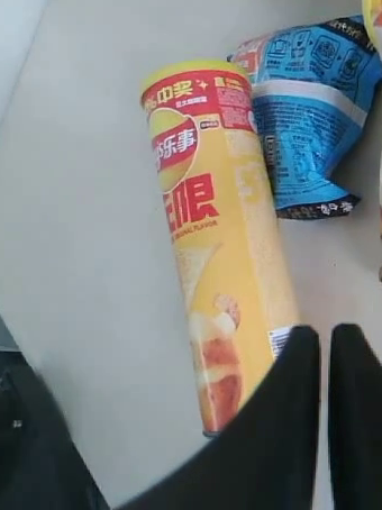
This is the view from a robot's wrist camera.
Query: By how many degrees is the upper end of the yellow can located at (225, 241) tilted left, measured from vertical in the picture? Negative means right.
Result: 10
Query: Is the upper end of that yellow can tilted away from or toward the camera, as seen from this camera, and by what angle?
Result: 12° away.
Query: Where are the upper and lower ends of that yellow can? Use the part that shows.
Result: (194, 61) and (255, 424)
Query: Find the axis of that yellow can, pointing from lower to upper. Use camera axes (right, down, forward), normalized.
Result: (-0.15, -0.97, 0.18)
